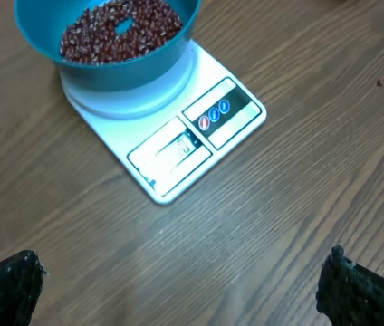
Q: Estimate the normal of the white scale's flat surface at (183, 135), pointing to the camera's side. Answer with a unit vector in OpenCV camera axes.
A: (0.06, -0.27, -0.96)
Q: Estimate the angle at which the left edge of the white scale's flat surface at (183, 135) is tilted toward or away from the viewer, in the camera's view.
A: 2° toward the viewer
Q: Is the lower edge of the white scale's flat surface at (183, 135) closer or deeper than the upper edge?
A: Closer
